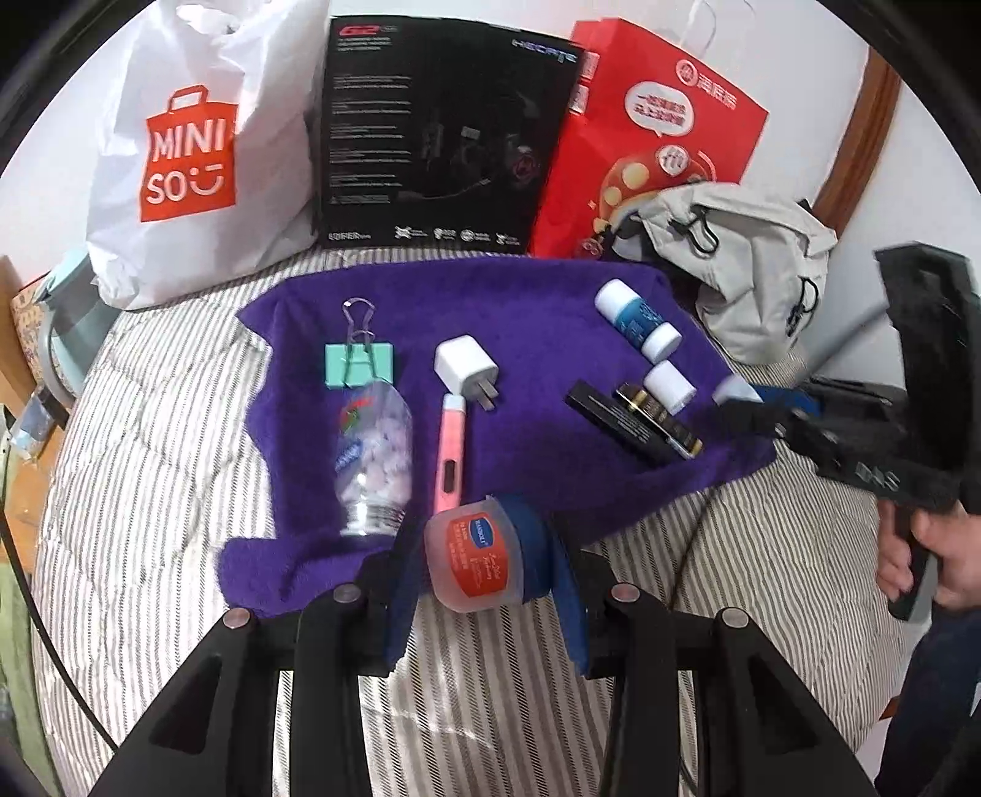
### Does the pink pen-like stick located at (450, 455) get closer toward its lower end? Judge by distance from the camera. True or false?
true

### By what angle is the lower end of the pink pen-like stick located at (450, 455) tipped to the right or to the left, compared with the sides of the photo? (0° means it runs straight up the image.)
5 deg left

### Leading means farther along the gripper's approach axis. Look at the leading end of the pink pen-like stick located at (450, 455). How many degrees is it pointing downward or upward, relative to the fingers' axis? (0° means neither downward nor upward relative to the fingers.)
39 deg up

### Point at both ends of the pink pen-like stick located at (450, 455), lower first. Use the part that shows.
(446, 516) and (455, 395)

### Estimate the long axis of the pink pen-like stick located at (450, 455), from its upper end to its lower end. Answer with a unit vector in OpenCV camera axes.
[-0.01, 0.76, -0.64]

